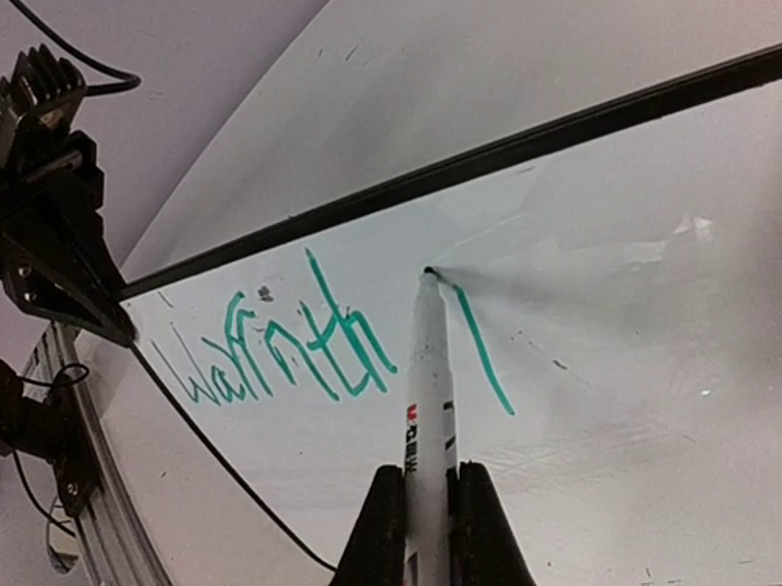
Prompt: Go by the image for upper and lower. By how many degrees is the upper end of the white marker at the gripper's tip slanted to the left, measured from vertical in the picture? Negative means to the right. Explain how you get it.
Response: Ends: upper (430,268); lower (428,585)
Result: 0

